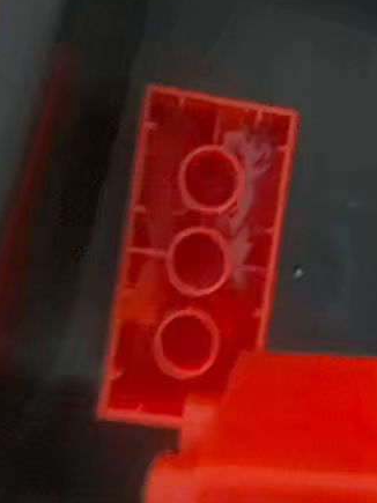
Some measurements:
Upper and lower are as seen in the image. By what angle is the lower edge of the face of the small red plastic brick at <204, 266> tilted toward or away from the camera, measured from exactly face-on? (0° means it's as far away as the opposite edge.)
2° away from the camera.
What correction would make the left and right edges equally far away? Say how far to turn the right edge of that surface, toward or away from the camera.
0°.
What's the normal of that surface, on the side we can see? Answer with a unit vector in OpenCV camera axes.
[-0.01, 0.01, -1.00]
